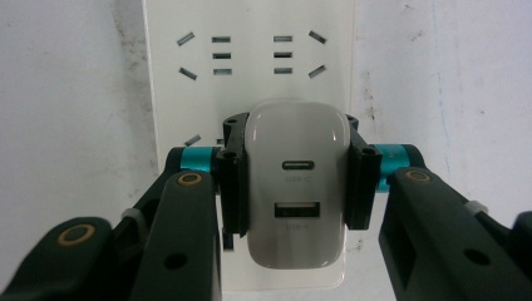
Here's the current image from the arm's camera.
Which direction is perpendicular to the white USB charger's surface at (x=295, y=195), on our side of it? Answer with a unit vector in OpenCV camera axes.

[0.01, 0.17, -0.98]

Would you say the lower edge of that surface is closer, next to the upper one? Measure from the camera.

No

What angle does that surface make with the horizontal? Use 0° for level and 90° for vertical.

2°

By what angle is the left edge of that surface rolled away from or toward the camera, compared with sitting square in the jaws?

0°

